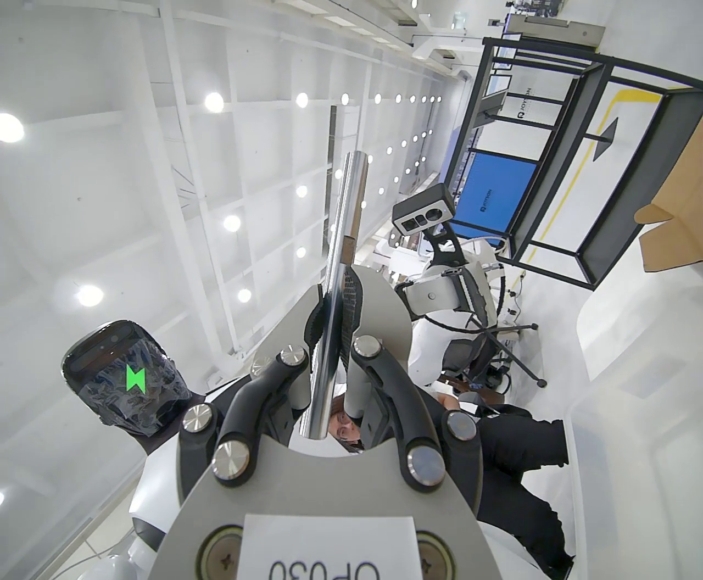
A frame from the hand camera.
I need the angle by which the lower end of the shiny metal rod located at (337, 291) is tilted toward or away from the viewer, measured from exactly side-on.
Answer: 4 degrees toward the viewer
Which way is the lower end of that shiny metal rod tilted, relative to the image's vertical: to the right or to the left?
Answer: To the left
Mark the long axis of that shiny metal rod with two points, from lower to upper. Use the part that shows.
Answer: (313, 439) and (358, 150)
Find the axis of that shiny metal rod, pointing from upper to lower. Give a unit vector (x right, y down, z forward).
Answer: (-0.15, 0.99, -0.07)
